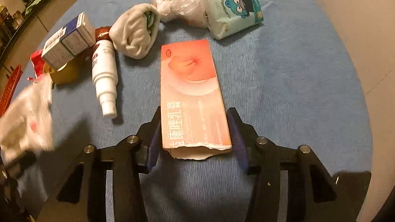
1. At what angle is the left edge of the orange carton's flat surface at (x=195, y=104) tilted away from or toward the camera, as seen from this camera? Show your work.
Normal (right, down, forward): [0.01, -0.38, -0.93]
Result: 0 degrees
